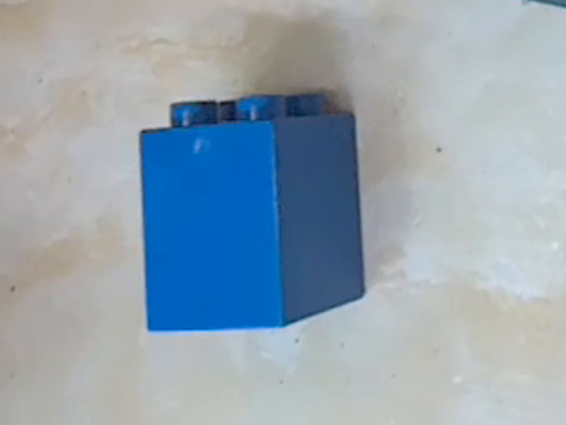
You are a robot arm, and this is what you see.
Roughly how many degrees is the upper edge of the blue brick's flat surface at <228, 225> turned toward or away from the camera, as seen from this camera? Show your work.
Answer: Normal (right, down, forward): [-0.54, 0.09, -0.84]
Result: toward by 7°
